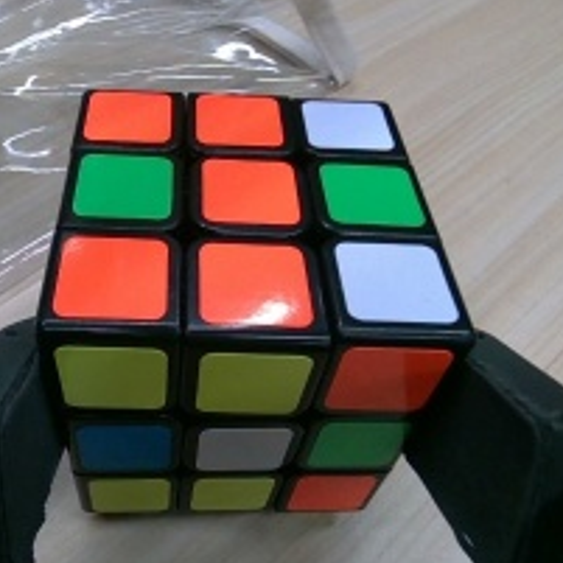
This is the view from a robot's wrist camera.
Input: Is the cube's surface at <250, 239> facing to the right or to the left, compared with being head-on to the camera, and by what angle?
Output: To the right by 10 degrees.
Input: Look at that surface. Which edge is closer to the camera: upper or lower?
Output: The lower edge.
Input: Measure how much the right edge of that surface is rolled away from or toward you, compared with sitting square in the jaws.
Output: Away from me by 3 degrees.
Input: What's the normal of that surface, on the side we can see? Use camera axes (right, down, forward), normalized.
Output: x=0.18, y=-0.60, z=-0.78
